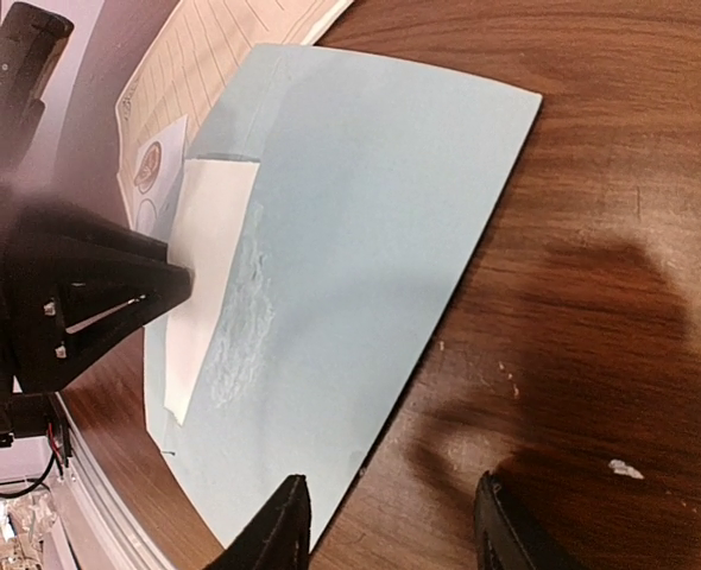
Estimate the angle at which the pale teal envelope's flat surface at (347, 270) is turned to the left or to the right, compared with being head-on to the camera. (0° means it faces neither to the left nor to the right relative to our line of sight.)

39° left

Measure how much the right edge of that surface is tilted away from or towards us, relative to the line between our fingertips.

32° towards

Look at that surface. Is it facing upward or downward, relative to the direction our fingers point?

Up

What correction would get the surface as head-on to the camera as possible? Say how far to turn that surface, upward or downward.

Turn it 5° down

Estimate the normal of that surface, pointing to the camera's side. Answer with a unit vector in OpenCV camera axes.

[-0.62, -0.04, -0.79]

